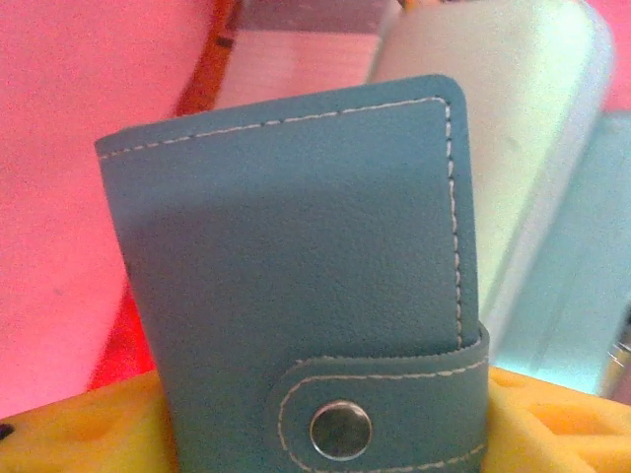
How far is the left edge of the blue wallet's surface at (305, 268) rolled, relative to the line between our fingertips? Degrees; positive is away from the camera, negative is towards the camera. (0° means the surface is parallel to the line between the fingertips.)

2

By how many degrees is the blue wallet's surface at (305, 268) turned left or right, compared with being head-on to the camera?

5 deg left.

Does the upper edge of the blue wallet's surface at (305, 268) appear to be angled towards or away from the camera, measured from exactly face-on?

Towards.

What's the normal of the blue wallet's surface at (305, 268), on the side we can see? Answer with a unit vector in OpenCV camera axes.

[-0.05, 0.14, -0.99]

